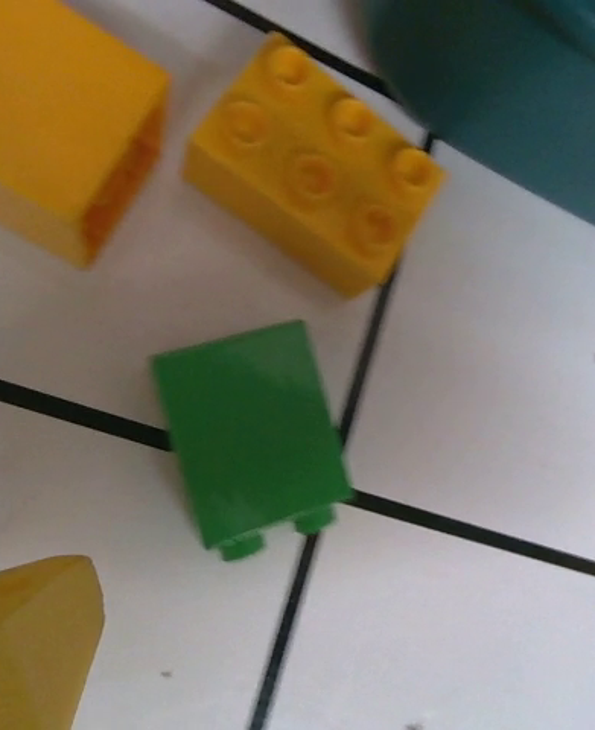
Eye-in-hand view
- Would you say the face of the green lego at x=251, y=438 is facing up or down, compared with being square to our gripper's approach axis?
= Up.
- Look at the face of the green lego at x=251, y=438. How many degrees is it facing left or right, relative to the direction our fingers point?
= 22 deg right.
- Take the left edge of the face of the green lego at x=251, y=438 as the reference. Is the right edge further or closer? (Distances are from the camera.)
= Further.
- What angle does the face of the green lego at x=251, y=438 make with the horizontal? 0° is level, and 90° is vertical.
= 3 deg.
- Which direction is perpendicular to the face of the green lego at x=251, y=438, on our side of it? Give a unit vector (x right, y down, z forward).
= [0.22, -0.13, -0.97]
